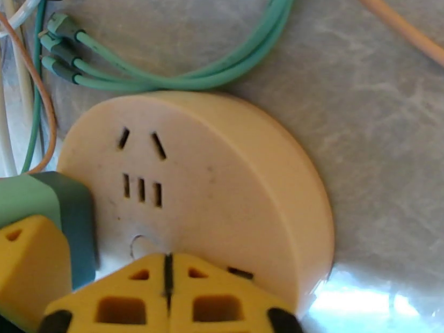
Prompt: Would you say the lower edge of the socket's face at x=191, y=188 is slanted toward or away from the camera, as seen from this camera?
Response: away from the camera

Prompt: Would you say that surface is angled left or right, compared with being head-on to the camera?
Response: left

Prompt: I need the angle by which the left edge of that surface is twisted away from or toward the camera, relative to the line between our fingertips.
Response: away from the camera by 40°

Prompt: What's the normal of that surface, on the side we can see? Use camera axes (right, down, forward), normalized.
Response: x=-0.52, y=0.23, z=-0.83

